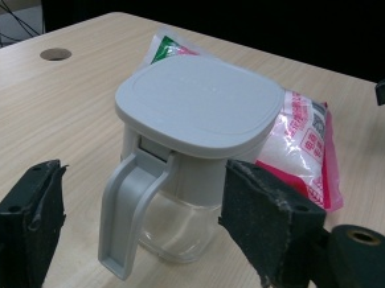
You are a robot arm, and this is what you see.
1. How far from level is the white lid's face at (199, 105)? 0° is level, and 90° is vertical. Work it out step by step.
Normal (right, down, forward): (0.21, -0.76, -0.62)
Up: (0.19, -0.77, -0.61)
Result: 1°
